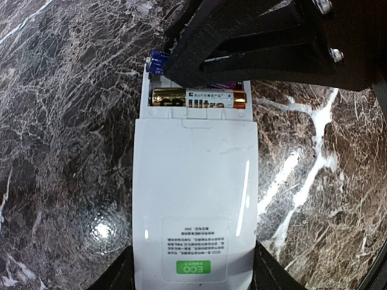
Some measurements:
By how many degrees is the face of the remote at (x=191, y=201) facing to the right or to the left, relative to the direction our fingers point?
to the right by 3 degrees
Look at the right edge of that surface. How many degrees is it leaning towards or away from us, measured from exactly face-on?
away from us by 2 degrees
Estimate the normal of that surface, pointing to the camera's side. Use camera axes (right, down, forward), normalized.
[0.04, -0.15, -0.99]
